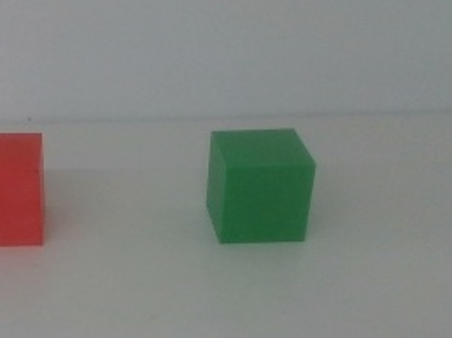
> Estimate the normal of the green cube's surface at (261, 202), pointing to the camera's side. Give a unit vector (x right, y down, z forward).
(0.17, 0.47, -0.87)
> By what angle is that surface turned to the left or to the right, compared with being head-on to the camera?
to the right by 14°
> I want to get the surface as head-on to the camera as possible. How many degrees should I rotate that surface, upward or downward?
turn it upward by 31°
